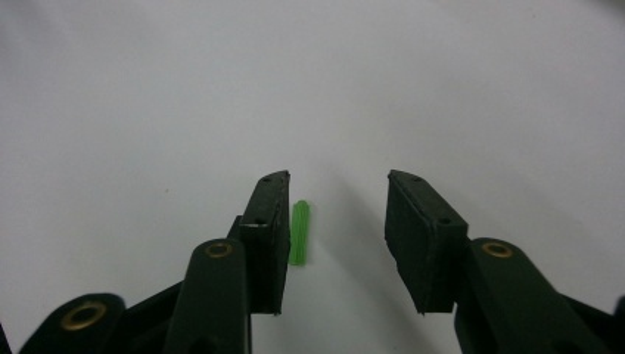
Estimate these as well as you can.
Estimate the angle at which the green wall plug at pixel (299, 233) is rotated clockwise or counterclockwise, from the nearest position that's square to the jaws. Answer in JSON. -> {"direction": "clockwise", "degrees": 4}
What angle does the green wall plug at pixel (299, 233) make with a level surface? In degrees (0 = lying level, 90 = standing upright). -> 1 degree
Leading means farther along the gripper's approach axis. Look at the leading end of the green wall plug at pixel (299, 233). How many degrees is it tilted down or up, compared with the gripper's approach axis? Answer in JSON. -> {"direction": "up", "degrees": 53}
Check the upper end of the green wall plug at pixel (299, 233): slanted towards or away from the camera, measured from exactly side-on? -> Away
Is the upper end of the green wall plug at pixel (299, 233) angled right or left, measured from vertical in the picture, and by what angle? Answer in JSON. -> {"direction": "right", "degrees": 4}
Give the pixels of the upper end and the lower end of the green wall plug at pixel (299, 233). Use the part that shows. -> (301, 201) and (296, 266)
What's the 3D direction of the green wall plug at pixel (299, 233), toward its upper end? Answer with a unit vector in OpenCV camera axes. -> [0.06, -0.95, 0.32]
